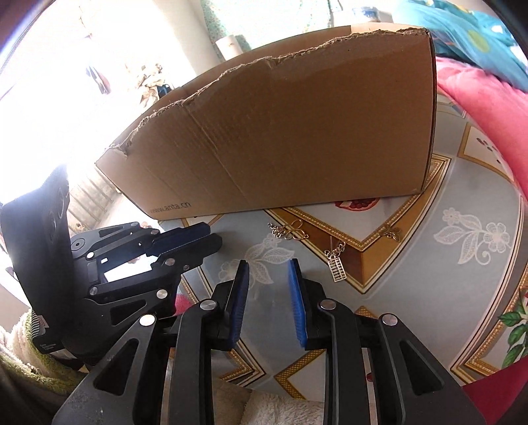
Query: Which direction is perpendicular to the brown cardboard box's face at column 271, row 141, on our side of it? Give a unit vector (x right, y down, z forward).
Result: [-0.18, 0.81, -0.56]
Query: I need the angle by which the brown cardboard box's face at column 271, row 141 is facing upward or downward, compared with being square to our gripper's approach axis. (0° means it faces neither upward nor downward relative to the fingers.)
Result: 42° downward
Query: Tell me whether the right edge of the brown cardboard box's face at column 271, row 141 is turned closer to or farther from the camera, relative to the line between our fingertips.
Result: closer to the camera
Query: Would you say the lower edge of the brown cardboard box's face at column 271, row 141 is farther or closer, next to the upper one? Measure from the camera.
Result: farther
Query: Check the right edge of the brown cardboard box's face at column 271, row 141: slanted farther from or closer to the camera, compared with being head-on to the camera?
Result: closer to the camera
